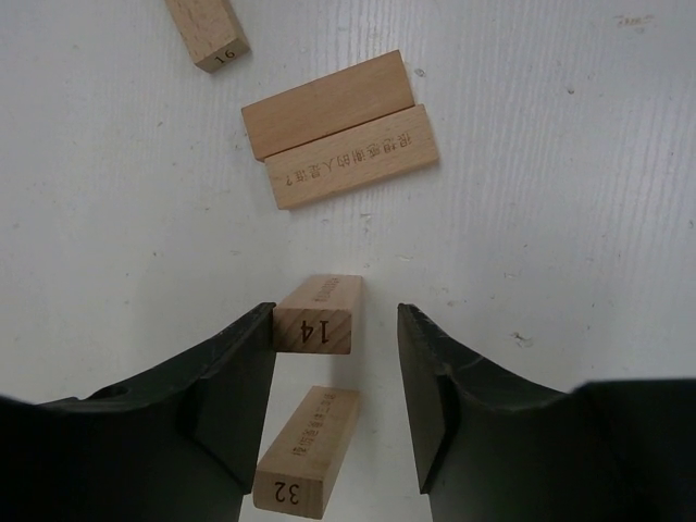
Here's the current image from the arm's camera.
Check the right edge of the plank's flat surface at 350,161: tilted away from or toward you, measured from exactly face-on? Toward me
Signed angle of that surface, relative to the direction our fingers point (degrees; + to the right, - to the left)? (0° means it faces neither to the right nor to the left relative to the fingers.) -14
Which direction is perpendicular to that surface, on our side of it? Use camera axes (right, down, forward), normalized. x=-0.18, y=0.13, z=-0.97
